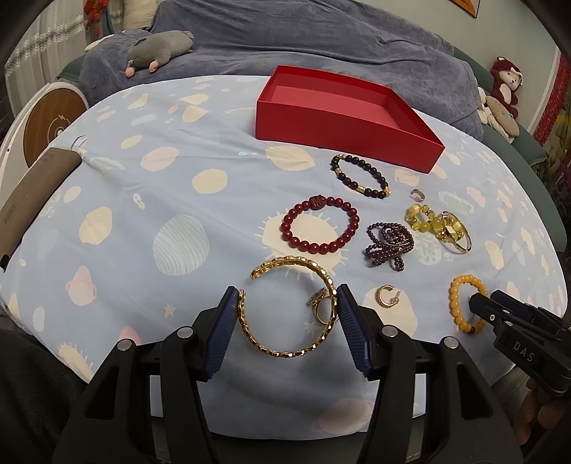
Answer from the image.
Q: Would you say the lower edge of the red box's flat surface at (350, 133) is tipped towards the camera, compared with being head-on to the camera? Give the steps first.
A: Normal (right, down, forward): [-0.08, 0.81, -0.58]
Result: No.
